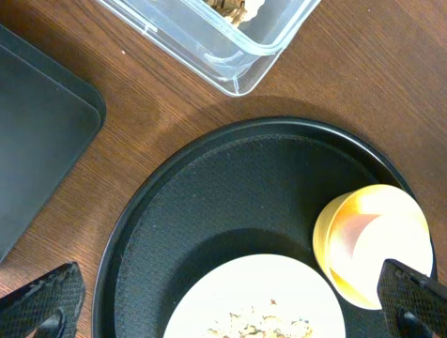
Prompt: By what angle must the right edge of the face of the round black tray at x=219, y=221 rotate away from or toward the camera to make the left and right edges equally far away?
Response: turn it toward the camera by 12 degrees

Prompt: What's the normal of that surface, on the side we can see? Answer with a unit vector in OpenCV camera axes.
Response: x=0.23, y=-0.03, z=-0.97

